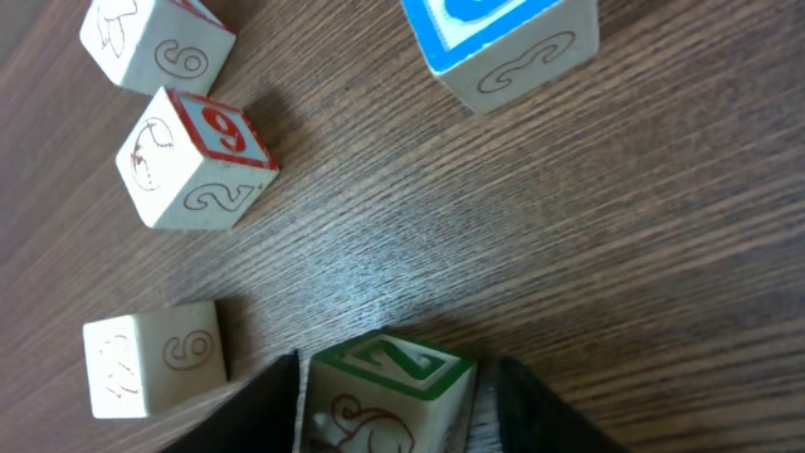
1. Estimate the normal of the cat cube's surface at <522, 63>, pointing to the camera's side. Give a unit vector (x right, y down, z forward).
x=0.34, y=0.92, z=-0.19
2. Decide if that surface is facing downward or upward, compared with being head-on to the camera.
Down.
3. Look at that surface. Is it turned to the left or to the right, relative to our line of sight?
Right.
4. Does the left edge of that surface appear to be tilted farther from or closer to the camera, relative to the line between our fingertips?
Closer.
